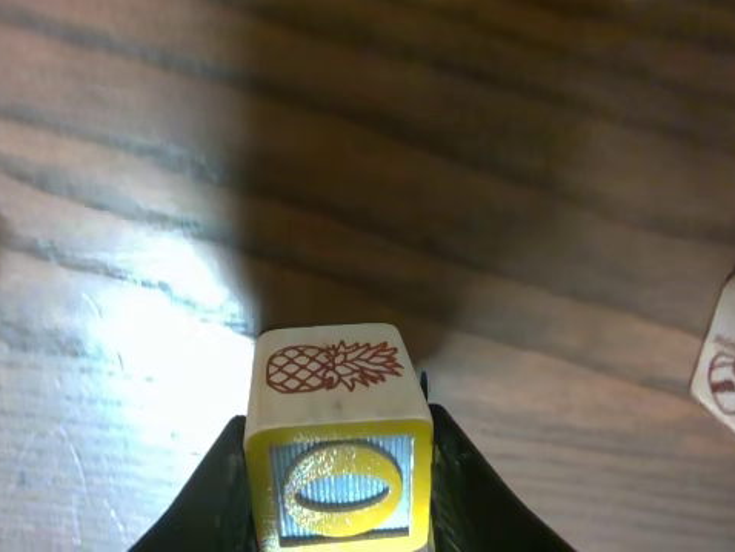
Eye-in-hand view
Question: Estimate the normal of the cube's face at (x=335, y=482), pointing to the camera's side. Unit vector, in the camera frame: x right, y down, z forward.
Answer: x=0.13, y=0.26, z=-0.96

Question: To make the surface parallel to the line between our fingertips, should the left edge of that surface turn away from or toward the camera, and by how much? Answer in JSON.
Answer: {"turn": "away", "degrees": 3}

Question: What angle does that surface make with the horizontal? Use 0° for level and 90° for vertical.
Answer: 9 degrees

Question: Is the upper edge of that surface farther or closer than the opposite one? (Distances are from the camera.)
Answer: Closer

